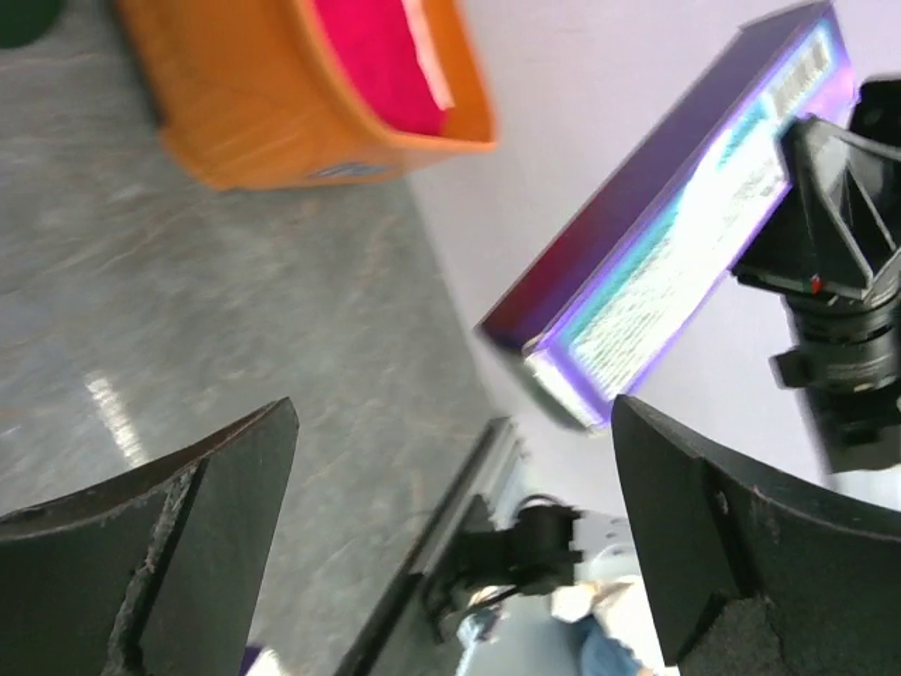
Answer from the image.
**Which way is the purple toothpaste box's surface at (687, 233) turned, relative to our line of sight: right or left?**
Right

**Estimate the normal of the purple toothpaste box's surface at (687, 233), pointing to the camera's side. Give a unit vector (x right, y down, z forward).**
x=0.48, y=0.16, z=-0.86

